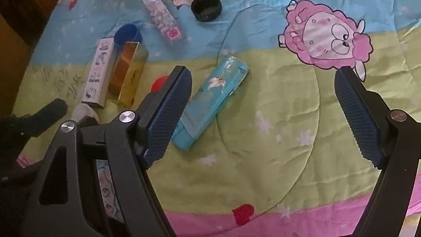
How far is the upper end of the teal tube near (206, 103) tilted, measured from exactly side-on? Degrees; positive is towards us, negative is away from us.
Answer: -7
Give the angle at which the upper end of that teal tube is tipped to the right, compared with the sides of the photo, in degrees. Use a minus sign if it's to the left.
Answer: 35
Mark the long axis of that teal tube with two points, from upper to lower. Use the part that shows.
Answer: (237, 58) and (176, 146)
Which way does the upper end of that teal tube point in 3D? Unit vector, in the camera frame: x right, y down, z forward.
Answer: [0.56, -0.83, 0.07]
